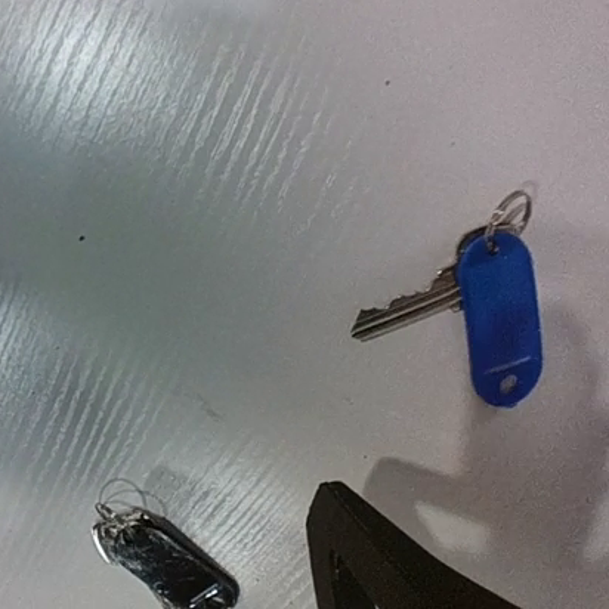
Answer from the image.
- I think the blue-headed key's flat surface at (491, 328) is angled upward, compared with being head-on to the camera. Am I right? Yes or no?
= No.
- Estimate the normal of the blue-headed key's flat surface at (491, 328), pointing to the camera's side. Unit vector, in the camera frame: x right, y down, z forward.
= x=-0.07, y=0.22, z=-0.97
